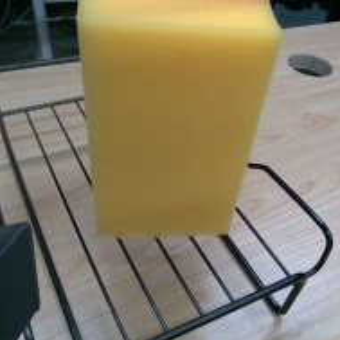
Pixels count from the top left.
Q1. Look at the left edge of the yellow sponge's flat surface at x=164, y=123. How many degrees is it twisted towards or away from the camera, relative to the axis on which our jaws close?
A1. 6 degrees towards.

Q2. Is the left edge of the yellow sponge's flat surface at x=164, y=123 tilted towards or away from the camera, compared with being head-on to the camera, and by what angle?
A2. 5 degrees towards.

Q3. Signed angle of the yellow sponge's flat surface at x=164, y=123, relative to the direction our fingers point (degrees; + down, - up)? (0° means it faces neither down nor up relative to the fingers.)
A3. 29

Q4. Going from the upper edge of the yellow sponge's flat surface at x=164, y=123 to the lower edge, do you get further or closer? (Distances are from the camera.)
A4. Further.

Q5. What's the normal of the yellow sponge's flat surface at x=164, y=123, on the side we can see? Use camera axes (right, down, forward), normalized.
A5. [0.09, 0.64, -0.76]

